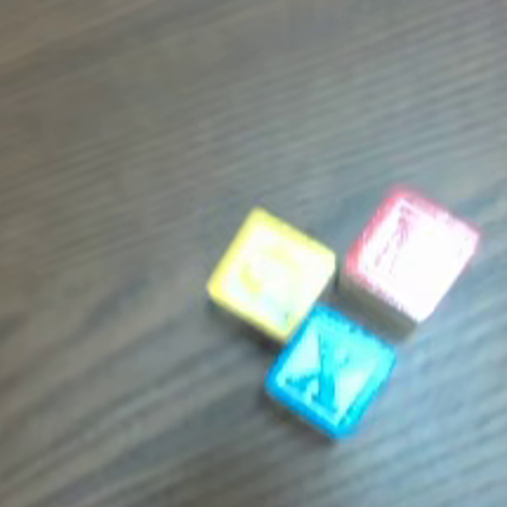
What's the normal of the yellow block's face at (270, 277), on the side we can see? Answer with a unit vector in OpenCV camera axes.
[-0.08, -0.24, -0.97]
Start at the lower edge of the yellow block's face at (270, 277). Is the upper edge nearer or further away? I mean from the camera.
further away
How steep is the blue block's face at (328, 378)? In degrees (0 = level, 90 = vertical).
2 degrees
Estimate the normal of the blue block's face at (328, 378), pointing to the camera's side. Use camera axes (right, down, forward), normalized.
[-0.06, -0.22, -0.97]
